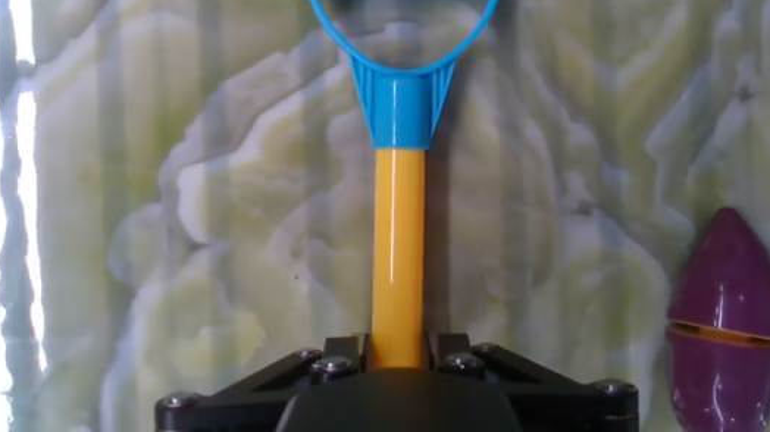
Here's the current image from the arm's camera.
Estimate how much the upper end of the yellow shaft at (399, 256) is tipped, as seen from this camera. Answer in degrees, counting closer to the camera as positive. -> 7
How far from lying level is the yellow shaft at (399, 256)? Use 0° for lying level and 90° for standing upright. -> 1 degree
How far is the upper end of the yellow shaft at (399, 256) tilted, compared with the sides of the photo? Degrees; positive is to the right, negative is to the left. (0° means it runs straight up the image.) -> 1
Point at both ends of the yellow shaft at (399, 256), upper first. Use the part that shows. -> (402, 149) and (396, 368)
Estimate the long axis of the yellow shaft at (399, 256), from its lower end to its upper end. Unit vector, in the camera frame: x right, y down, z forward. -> (0.02, -1.00, -0.06)
